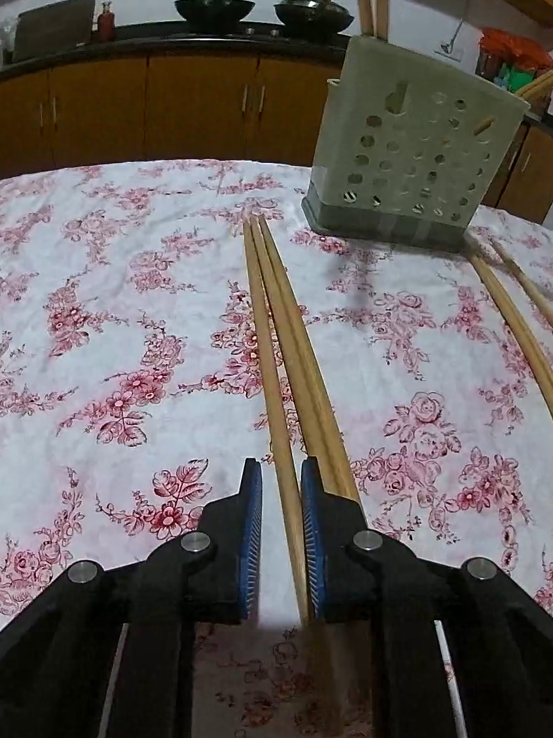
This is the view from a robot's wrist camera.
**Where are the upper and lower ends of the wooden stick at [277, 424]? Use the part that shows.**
[246, 221] and [309, 625]

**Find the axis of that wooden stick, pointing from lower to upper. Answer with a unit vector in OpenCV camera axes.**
(-0.13, -0.78, 0.62)

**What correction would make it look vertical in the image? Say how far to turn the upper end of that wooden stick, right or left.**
Turn it right by 9°.

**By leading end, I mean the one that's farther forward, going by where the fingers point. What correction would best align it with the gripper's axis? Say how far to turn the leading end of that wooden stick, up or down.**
Turn it down by 37°.

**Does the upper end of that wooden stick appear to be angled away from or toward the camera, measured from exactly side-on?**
Away from the camera.

